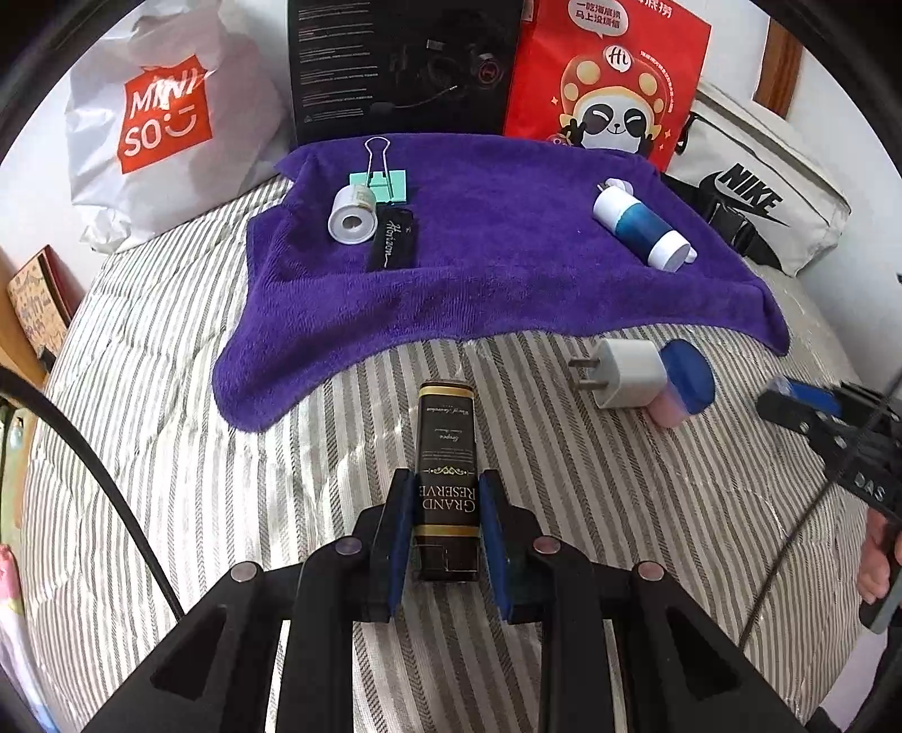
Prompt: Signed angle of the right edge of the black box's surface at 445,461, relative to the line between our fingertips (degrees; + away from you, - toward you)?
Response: 3

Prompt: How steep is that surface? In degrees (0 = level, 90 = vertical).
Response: 1 deg.

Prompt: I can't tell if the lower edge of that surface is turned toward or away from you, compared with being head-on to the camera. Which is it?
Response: Toward me.

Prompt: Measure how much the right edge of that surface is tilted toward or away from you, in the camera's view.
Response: 5 deg away from me.

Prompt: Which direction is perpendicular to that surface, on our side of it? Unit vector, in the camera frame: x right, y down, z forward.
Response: x=0.09, y=-0.59, z=-0.80

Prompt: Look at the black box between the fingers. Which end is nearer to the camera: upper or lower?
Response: The lower end.

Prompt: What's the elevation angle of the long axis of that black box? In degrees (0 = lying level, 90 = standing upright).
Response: 0 deg.

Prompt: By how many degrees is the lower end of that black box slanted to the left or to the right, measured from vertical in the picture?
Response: 1 deg to the left.

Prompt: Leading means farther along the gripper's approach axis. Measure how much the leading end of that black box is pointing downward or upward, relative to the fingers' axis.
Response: 43 deg upward.

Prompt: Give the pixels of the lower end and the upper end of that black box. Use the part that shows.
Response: 444,581 and 446,381

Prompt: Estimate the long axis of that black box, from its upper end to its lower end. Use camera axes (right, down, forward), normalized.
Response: x=0.00, y=0.81, z=-0.58

